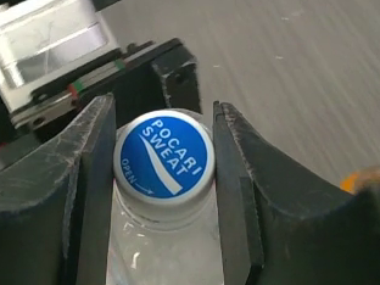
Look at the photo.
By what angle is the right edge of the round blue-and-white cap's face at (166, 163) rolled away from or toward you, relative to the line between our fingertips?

0°

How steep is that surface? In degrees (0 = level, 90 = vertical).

21°

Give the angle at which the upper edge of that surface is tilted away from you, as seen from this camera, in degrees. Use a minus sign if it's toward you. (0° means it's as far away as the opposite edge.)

7

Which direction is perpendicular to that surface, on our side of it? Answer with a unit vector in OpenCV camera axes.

x=0.02, y=-0.16, z=-0.99

